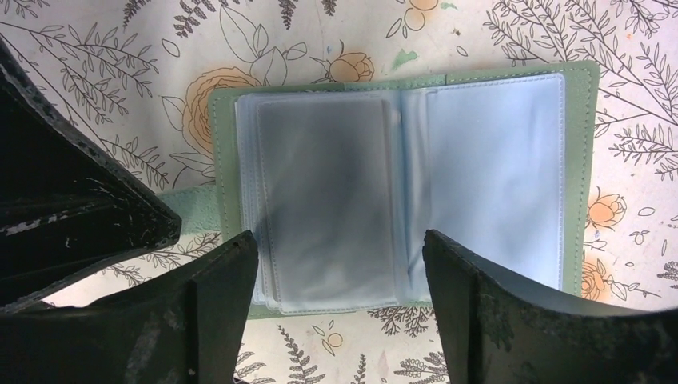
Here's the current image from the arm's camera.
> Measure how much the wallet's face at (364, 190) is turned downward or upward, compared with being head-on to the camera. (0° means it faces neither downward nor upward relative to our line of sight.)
8 degrees down.
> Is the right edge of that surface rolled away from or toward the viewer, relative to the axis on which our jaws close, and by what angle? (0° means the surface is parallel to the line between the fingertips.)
4 degrees away.
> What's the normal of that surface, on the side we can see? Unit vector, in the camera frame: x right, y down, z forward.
[0.06, 0.14, -0.99]
